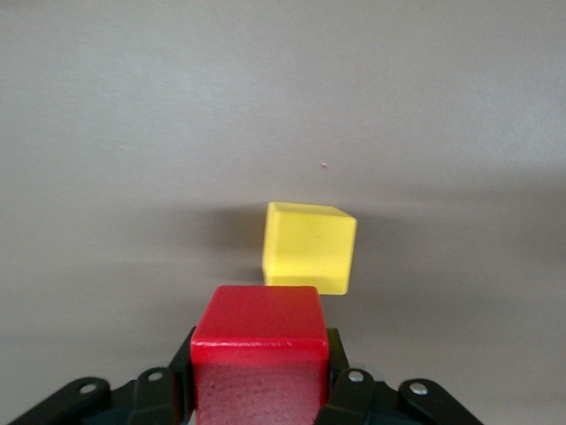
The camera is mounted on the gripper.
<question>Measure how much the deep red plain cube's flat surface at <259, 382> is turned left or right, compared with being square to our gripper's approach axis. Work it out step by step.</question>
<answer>Normal (right, down, forward): [0.04, 0.24, -0.97]
Fingers: [0.01, -0.08, 1.00]
Result: right by 2 degrees</answer>
